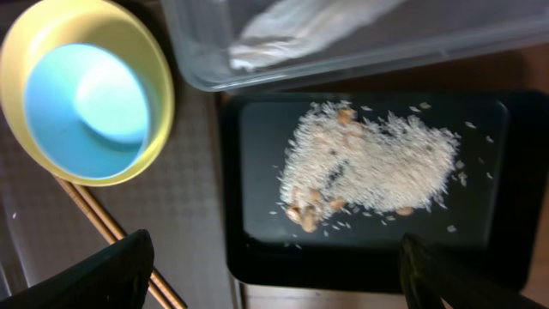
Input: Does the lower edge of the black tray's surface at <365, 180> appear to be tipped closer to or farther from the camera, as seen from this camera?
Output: Farther from the camera
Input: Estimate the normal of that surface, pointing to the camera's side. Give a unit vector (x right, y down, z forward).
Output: [-0.11, 0.23, -0.97]
